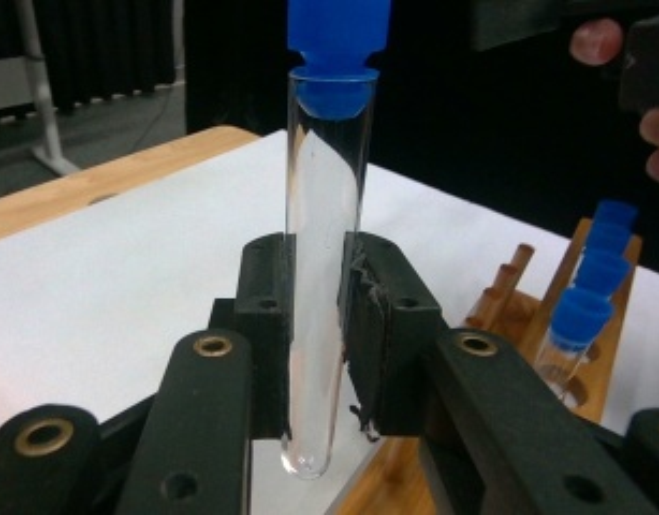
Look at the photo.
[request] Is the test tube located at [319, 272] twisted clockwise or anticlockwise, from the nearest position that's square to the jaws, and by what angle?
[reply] 0 degrees
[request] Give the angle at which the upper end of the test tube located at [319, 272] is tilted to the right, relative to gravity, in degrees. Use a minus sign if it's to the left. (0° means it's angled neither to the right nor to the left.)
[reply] -7
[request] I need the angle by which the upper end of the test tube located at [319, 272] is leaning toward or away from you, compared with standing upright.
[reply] away by 6 degrees
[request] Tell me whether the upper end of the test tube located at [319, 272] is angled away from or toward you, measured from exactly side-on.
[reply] toward
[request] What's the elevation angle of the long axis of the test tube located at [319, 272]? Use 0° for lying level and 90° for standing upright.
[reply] 81 degrees
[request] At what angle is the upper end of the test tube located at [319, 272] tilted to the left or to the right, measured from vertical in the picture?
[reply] right by 3 degrees
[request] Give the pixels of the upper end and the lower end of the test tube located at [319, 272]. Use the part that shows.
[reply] [330, 70] and [307, 478]
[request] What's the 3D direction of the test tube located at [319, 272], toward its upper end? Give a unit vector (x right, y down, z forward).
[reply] [0.06, -0.87, -0.48]
